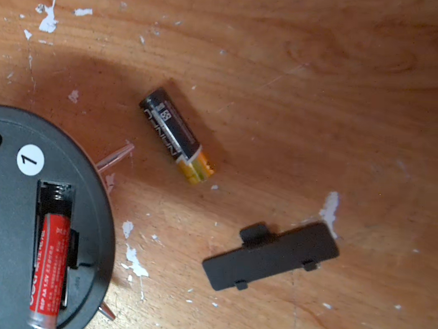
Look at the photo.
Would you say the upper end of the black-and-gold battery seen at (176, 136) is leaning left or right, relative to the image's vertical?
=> left
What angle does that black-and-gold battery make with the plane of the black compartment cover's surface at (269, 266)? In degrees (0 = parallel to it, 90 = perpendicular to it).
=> 0°
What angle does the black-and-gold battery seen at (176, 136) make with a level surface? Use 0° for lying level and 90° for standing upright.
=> 1°
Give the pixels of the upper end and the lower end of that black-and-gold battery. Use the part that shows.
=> (150, 92) and (203, 181)
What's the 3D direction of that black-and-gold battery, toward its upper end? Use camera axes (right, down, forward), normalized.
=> [-0.48, -0.86, -0.19]
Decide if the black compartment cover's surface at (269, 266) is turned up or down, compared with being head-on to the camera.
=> down
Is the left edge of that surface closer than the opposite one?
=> yes
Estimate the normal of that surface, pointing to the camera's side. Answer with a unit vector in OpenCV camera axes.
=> [0.25, 0.08, -0.97]
